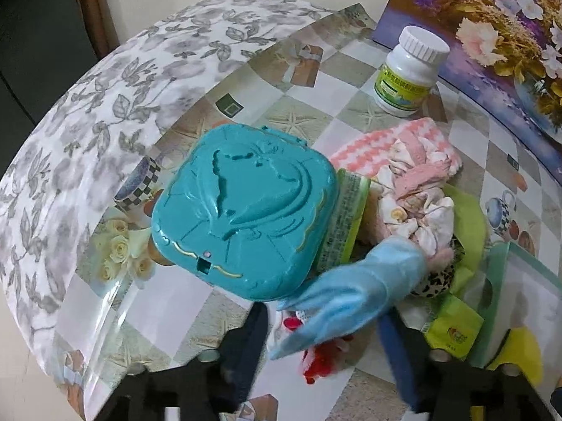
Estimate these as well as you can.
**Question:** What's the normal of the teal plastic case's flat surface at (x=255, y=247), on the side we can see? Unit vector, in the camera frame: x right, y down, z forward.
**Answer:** x=0.01, y=-0.35, z=-0.94

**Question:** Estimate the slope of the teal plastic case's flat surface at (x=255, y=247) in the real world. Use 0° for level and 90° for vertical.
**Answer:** 3 degrees

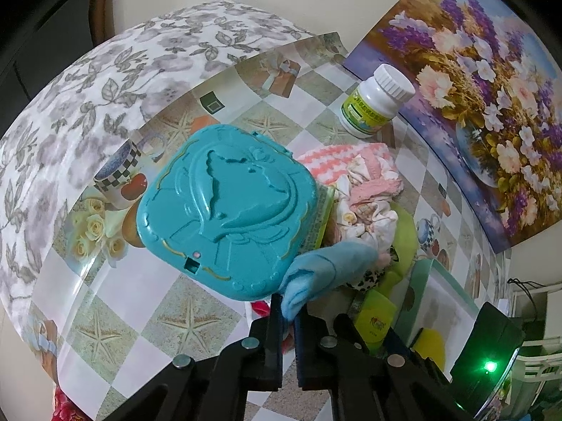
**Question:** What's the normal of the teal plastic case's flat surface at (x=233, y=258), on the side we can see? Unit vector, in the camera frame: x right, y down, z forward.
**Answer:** x=0.29, y=-0.26, z=-0.92

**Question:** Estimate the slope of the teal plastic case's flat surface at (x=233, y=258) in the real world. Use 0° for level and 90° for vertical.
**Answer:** 4 degrees

